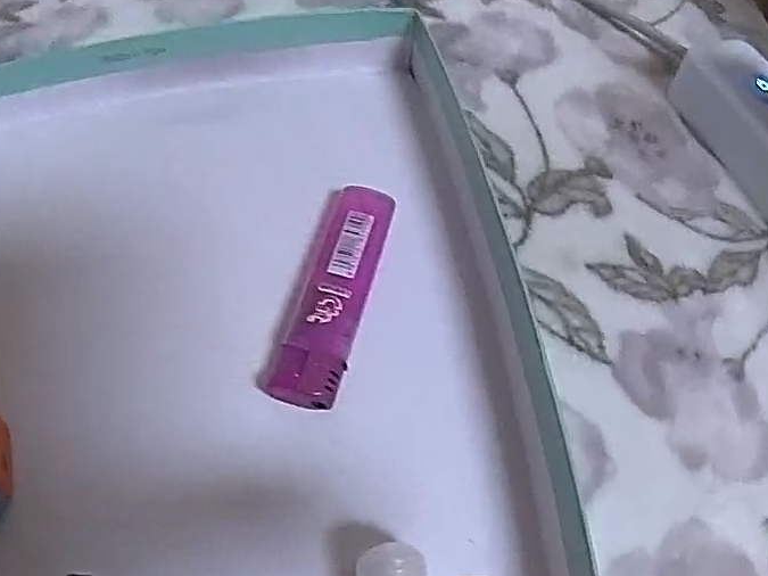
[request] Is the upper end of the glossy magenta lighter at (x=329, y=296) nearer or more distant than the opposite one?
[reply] more distant
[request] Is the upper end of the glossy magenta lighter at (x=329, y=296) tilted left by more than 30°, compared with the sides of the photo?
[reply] nope
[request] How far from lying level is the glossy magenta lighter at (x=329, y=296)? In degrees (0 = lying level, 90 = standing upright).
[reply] 0°
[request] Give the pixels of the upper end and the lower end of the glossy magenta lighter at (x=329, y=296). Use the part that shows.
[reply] (x=368, y=186) and (x=290, y=406)
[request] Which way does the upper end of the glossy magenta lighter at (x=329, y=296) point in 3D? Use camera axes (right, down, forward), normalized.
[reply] [0.26, -0.81, 0.54]
